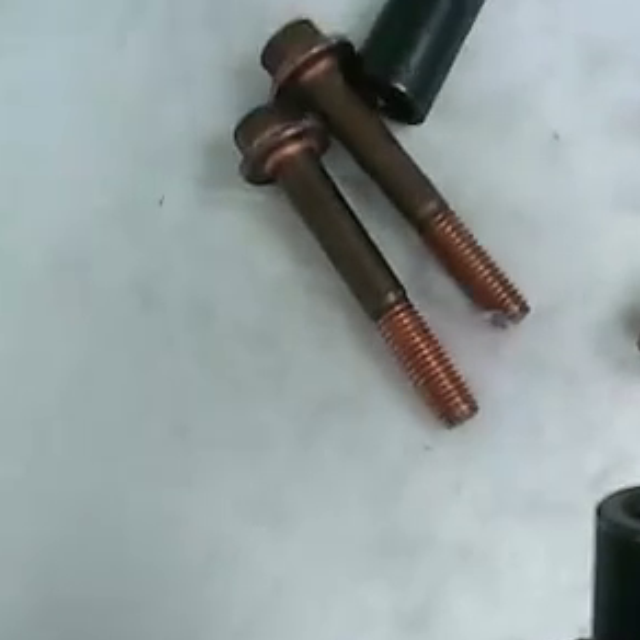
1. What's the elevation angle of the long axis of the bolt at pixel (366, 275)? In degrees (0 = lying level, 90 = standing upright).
3°
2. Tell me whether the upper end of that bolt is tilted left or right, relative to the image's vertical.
left
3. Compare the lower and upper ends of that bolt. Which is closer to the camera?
the lower end
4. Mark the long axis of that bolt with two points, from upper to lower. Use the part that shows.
(256, 109) and (463, 421)
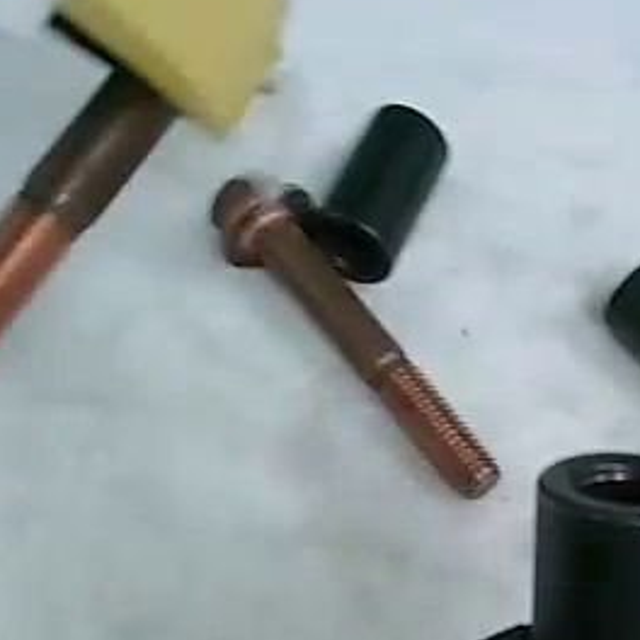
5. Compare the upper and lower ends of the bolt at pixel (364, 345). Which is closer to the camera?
the lower end
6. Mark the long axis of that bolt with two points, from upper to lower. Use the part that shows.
(222, 185) and (491, 488)
